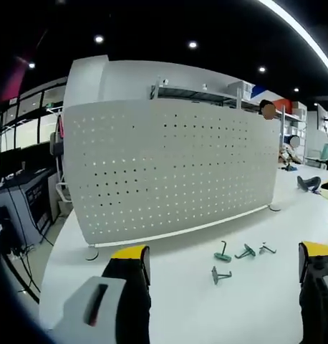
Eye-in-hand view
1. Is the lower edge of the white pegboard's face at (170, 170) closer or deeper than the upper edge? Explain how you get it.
Normal (right, down, forward): x=0.21, y=0.21, z=-0.96
Result: deeper
